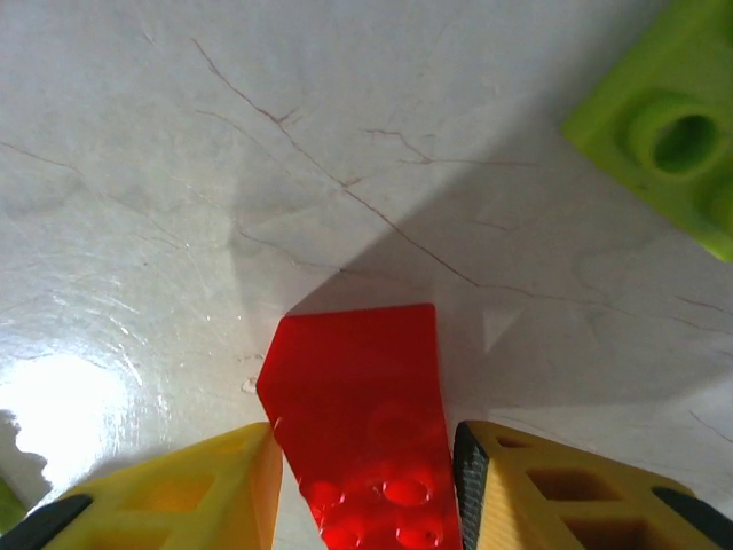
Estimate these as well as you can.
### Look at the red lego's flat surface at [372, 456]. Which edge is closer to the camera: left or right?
The right edge.

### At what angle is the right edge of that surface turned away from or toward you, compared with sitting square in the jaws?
Toward me by 6°.

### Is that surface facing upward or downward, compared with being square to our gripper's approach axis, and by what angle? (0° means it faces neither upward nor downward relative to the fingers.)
Downward by 3°.

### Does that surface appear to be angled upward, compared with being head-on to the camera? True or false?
False.

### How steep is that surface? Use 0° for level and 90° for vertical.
4°.

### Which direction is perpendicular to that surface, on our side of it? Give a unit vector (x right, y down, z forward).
x=-0.11, y=0.48, z=-0.87

